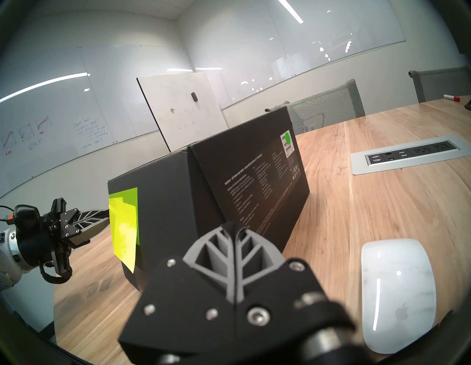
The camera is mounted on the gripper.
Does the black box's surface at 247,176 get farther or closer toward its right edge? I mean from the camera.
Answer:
farther
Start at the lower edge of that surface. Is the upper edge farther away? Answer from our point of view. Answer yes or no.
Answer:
yes
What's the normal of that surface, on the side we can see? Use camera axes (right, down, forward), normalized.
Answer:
[0.76, -0.10, -0.64]
